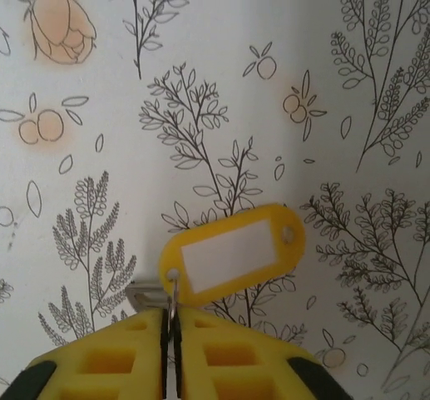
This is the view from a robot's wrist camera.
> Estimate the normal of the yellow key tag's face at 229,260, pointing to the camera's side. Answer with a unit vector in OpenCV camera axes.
[0.20, 0.14, -0.97]
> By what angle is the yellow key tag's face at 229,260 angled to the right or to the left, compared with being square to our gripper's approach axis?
Right by 3 degrees
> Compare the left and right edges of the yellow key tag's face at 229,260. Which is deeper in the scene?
Right
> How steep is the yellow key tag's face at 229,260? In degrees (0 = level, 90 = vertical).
8 degrees
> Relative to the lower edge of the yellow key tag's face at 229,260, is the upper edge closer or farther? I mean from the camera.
Closer
